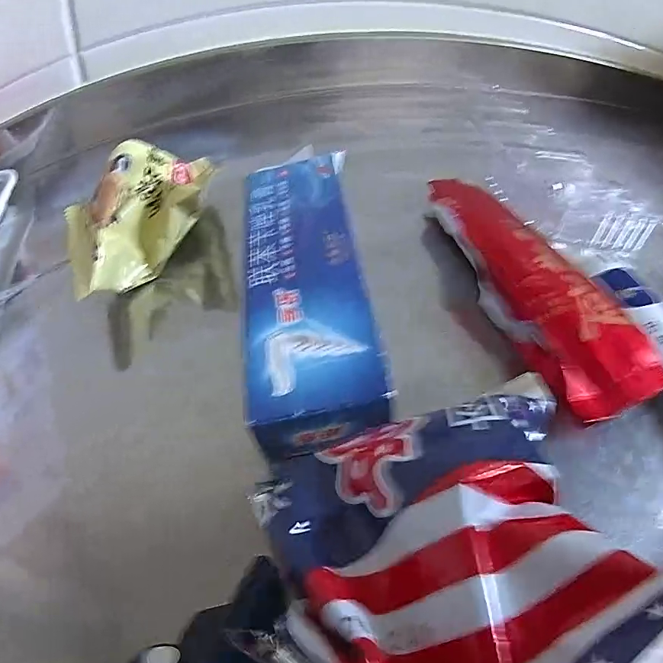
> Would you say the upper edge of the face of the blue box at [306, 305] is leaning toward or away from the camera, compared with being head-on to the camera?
away
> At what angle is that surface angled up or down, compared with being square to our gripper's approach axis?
42 deg up
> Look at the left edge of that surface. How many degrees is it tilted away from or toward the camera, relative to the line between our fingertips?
1 deg away
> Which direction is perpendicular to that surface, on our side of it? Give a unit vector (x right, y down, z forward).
[-0.12, -0.64, -0.76]
